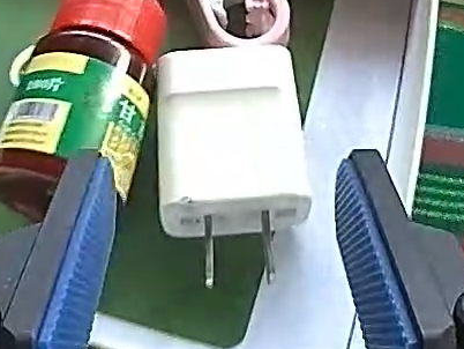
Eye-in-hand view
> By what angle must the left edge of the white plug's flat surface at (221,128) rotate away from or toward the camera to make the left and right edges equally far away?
Turn it 1 degree away from the camera.
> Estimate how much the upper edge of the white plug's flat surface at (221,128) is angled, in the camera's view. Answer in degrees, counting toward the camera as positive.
-28
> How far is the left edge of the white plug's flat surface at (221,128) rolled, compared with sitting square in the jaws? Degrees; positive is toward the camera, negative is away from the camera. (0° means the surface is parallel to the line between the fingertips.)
1
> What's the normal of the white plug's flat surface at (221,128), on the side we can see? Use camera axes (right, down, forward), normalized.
[0.03, -0.42, -0.91]
